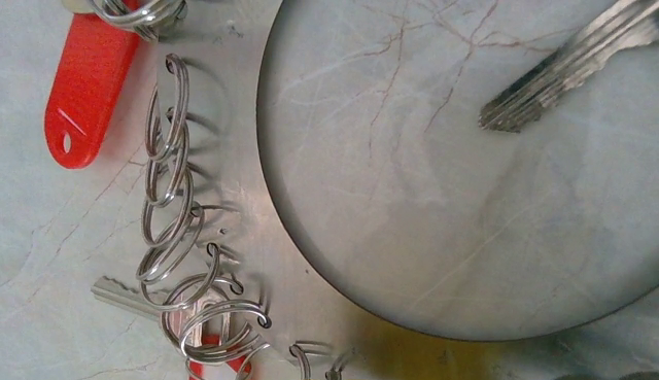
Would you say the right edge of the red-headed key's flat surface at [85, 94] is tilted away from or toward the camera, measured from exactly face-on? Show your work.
Normal (right, down, forward): (-0.28, 0.01, -0.96)
Result: Toward the camera

